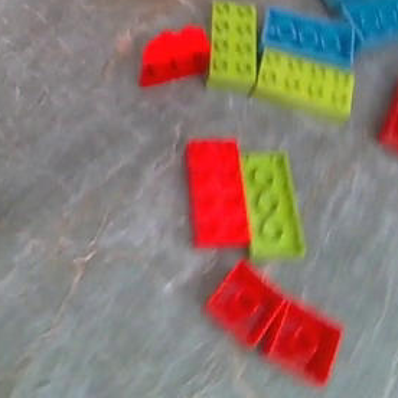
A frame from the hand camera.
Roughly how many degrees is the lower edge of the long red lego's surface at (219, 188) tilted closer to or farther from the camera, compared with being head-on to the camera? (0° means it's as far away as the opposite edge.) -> Closer by 18 degrees
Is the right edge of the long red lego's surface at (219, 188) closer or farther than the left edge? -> Farther
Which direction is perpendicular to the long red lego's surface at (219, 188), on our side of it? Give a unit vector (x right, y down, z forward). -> (0.19, -0.28, -0.94)
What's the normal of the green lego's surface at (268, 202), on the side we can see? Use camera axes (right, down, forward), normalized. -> (0.19, -0.26, -0.95)
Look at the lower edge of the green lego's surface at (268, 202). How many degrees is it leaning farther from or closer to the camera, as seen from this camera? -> Closer by 16 degrees
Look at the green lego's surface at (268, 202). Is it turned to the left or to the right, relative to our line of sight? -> Right
